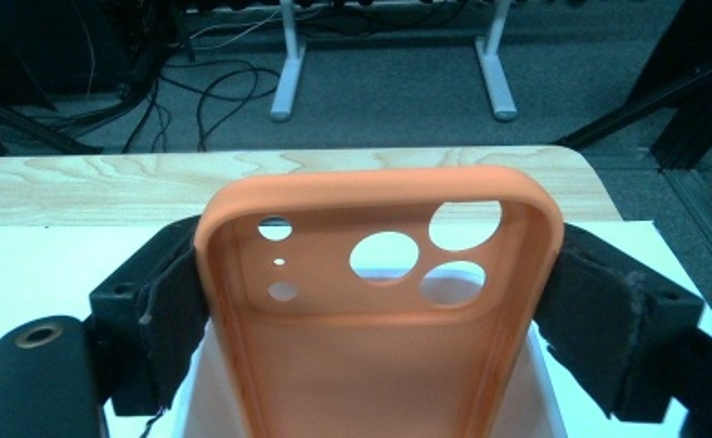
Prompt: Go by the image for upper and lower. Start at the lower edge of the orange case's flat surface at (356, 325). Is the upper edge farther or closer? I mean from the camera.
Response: closer

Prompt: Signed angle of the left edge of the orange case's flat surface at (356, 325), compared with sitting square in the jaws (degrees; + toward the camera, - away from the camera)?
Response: -1

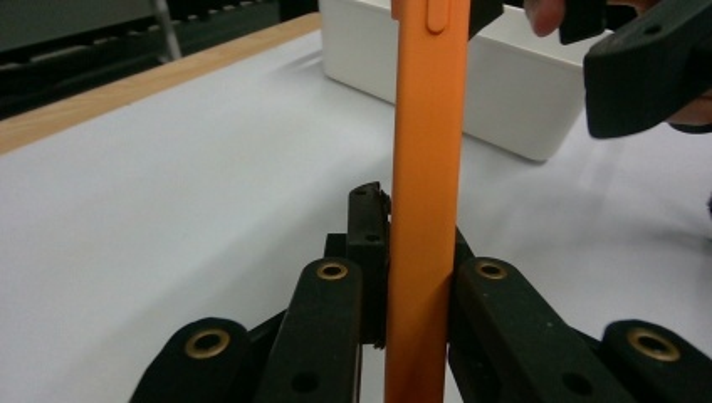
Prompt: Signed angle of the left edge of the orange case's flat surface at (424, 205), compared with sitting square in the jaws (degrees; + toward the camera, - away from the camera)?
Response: 0

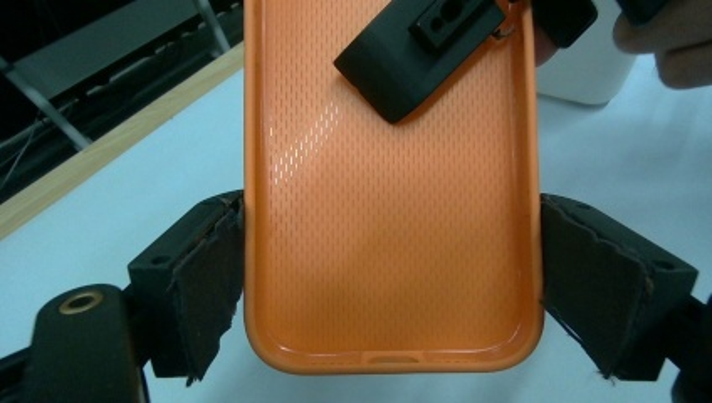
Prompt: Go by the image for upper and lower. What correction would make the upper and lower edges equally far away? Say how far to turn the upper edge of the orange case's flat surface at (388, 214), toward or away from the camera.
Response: turn it 4 degrees toward the camera

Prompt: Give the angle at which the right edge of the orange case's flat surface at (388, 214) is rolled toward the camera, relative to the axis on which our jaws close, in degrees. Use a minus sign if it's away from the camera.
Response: 1

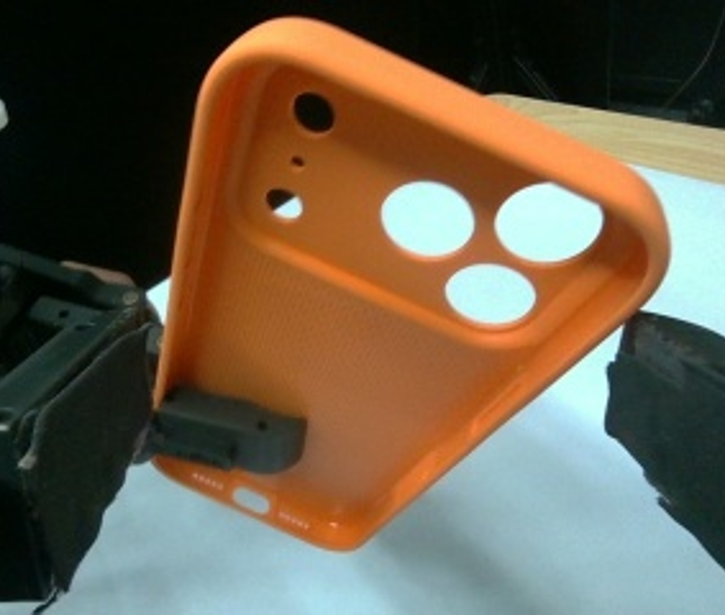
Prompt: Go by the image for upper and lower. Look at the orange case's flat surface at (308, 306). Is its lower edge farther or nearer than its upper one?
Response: farther

